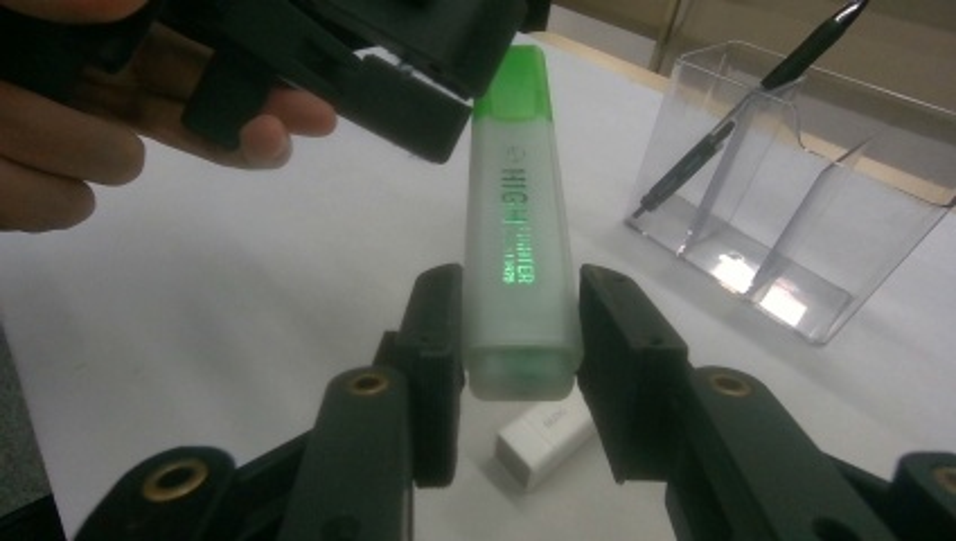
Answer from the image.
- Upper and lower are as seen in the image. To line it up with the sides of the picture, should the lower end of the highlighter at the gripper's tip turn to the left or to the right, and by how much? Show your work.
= Ends: lower (524, 400); upper (508, 46)
Result: Turn it left by 3 degrees
